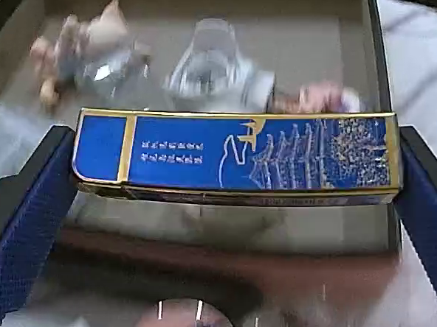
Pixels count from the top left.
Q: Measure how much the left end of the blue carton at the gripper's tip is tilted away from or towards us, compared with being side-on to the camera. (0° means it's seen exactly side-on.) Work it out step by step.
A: Ends: left x=73, y=151; right x=401, y=157
Axis, right to left (right, down, forward): x=-0.99, y=-0.03, z=0.13
Result: Away by 6 degrees
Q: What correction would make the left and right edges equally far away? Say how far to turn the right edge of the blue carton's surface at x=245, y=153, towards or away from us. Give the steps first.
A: Normal (right, down, forward): x=-0.12, y=-0.24, z=-0.96
Result: Turn it away from us by 4 degrees
